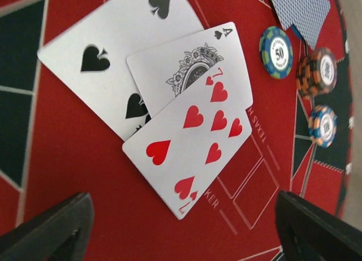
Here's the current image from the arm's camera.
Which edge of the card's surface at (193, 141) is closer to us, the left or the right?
Left
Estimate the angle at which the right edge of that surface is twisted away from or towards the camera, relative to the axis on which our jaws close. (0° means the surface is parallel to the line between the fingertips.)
Away by 36 degrees
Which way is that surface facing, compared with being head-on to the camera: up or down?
Down
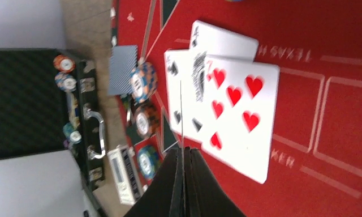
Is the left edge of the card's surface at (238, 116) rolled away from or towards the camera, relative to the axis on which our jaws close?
Away
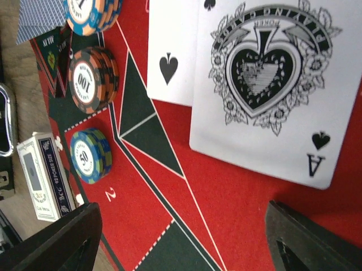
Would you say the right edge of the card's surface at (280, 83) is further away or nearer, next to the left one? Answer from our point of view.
Nearer
